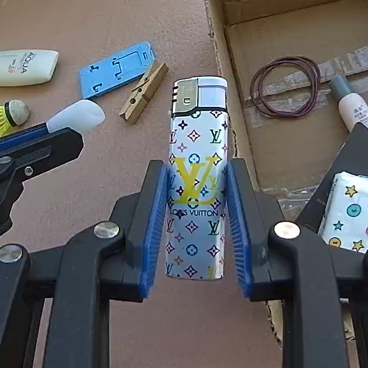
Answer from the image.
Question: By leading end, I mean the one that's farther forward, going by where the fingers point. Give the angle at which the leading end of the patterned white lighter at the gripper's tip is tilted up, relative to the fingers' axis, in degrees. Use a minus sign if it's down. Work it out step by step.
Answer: Ends: upper (203,76); lower (189,278)
Axis, lower to upper (right, down, forward): (0.07, -1.00, 0.01)
Fingers: (0.03, -0.53, 0.85)
Result: 57

